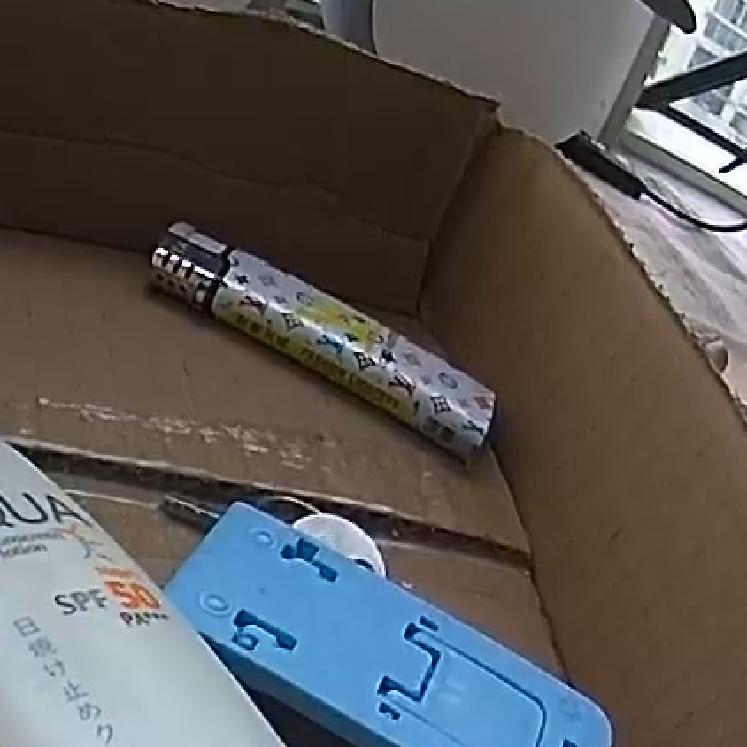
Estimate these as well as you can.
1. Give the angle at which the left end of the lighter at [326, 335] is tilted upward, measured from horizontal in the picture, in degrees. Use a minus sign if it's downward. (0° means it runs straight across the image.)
29
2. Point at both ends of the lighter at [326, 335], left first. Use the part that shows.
[154, 247] and [490, 435]
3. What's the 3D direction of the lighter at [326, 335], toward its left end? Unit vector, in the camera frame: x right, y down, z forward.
x=-0.88, y=-0.47, z=-0.01
